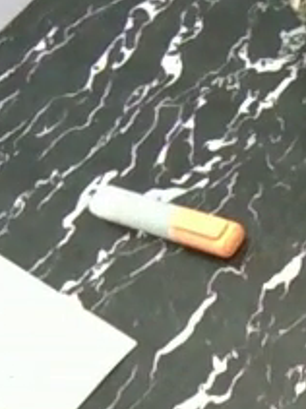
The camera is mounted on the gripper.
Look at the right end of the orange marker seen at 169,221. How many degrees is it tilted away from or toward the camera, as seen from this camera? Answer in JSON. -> {"direction": "toward", "degrees": 48}
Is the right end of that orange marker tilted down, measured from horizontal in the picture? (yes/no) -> Yes.
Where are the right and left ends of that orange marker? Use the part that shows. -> 243,244 and 89,197
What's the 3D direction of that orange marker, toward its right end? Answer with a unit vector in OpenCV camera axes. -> [0.63, 0.17, -0.76]
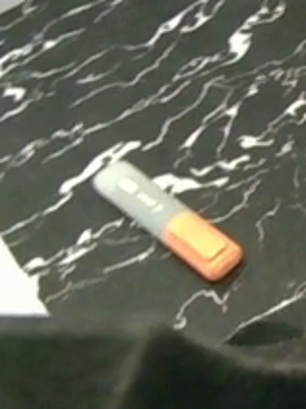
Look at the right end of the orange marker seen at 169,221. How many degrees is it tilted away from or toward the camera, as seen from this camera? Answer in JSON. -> {"direction": "toward", "degrees": 45}
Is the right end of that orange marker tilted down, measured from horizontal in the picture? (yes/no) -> Yes.
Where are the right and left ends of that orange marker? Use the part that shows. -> 232,271 and 104,169
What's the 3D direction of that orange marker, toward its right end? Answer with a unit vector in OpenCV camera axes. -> [0.52, 0.46, -0.72]
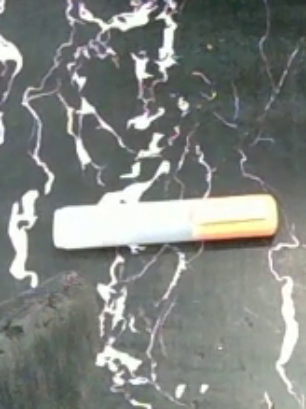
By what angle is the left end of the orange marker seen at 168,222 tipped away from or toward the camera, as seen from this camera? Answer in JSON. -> {"direction": "away", "degrees": 7}
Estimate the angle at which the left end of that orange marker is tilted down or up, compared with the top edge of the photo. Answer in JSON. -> {"direction": "down", "degrees": 3}
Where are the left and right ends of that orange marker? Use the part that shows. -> 52,229 and 278,216
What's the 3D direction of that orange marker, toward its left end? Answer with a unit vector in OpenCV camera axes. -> [-0.99, 0.06, 0.14]
